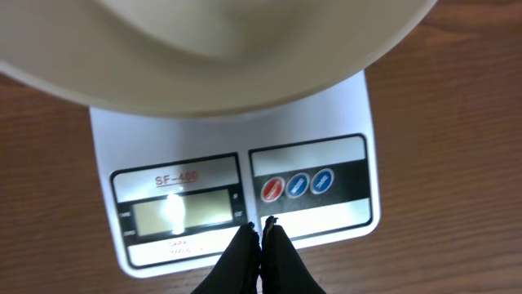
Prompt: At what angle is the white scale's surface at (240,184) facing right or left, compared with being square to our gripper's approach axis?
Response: 7 degrees right

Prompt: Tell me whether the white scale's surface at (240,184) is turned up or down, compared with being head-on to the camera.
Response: down

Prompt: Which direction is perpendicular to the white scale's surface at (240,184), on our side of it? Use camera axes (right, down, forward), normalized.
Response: (0.11, 0.09, -0.99)

